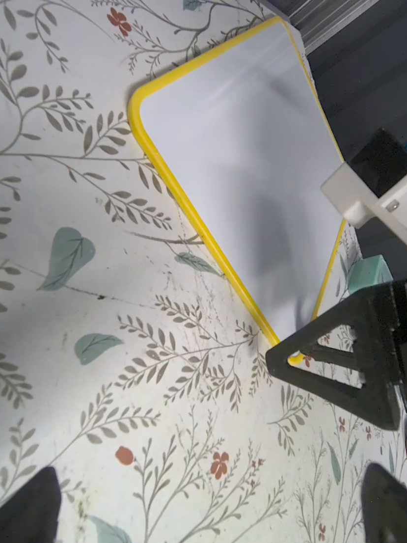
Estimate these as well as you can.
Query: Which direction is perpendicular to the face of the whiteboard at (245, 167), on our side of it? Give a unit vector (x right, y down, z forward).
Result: (0.70, -0.23, -0.68)
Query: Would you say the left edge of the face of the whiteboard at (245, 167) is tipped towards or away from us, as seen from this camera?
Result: towards
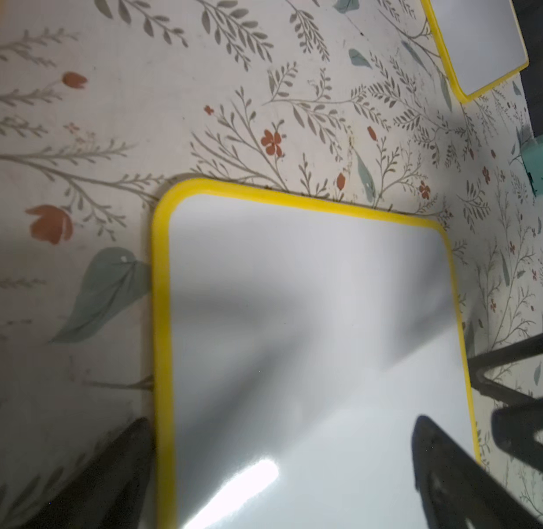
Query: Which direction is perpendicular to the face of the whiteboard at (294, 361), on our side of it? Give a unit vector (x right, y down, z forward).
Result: (0.55, -0.14, -0.82)
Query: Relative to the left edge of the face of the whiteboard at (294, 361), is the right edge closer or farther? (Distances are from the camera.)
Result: farther
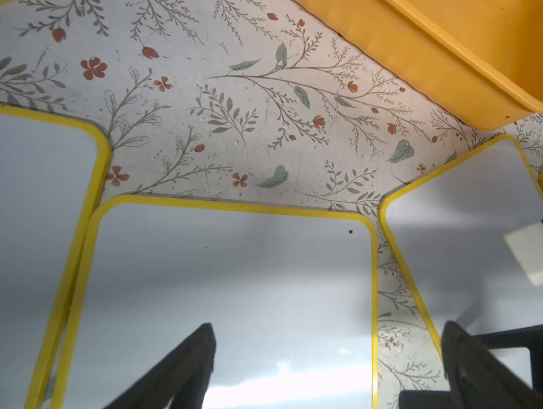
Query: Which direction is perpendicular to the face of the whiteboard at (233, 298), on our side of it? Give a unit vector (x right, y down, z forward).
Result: (0.04, -0.17, -0.98)
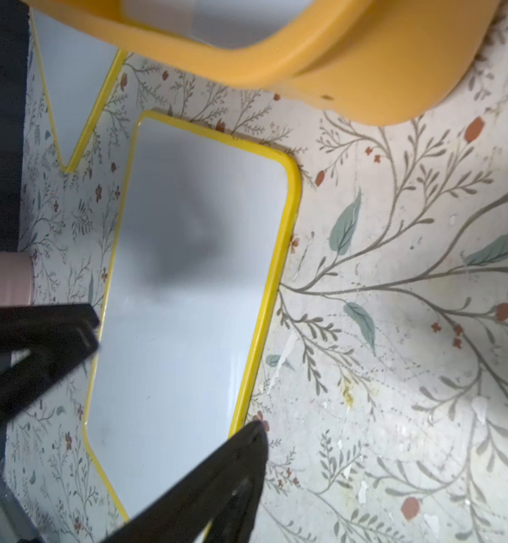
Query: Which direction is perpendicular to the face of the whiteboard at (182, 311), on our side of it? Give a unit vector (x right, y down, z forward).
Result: (-0.83, -0.02, -0.55)
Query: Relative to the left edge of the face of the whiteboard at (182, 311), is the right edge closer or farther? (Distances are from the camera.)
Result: closer
